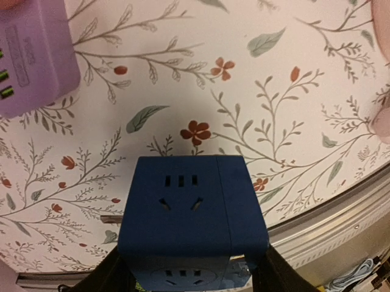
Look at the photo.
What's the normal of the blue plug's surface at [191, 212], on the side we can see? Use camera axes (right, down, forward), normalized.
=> x=-0.02, y=-0.82, z=-0.58
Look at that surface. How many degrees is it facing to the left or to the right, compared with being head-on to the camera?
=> 2° to the left
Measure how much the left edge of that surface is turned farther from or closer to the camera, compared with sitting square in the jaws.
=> 1° farther from the camera
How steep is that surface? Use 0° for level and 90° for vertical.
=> 83°
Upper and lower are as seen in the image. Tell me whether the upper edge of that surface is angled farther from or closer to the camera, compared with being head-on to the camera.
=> farther from the camera
